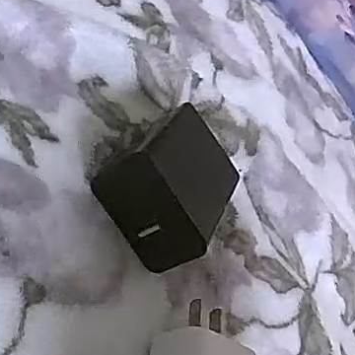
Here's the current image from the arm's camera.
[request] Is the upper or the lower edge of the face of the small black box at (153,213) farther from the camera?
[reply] Lower
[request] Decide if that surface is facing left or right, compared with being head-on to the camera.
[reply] Left
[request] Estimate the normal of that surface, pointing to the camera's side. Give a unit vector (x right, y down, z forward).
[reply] [-0.34, 0.43, -0.84]
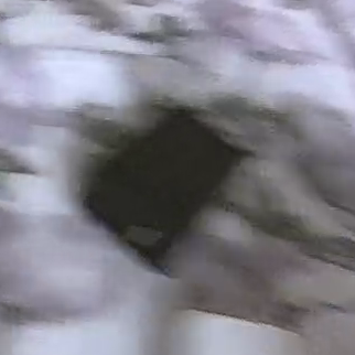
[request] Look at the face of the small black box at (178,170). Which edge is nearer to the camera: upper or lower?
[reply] Lower
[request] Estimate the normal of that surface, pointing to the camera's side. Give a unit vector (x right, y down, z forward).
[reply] [0.39, -0.59, -0.71]
